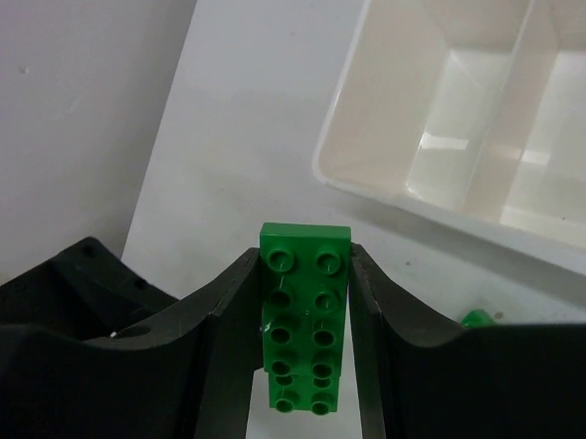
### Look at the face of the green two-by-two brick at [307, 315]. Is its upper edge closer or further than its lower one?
closer

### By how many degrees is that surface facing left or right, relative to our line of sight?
left by 4 degrees

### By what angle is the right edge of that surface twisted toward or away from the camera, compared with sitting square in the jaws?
toward the camera by 2 degrees

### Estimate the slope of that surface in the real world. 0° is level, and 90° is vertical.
48 degrees

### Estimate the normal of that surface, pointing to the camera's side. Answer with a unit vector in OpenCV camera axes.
[-0.10, 0.37, -0.92]

